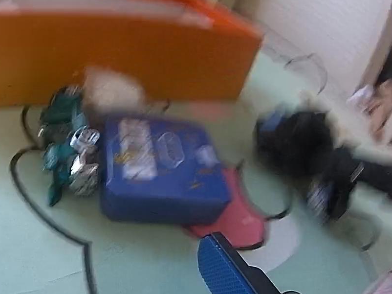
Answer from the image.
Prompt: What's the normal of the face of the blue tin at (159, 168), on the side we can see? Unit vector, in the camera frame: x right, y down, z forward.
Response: (0.40, -0.68, -0.62)

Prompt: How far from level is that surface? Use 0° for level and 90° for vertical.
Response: 4 degrees.

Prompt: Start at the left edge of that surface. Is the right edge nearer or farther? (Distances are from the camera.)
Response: Farther.

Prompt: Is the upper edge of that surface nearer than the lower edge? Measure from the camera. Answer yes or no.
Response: No.

